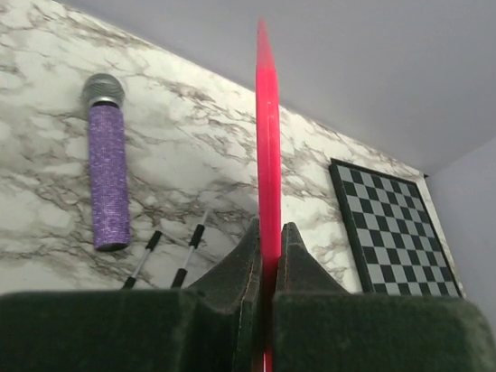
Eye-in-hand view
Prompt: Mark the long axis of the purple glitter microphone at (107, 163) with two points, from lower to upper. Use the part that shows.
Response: (113, 251) and (102, 73)

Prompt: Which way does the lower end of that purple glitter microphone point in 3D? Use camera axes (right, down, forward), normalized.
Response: x=0.20, y=0.91, z=-0.37

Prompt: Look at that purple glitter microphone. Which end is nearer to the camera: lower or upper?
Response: The lower end

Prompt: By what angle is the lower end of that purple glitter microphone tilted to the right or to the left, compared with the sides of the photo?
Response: 4° to the right

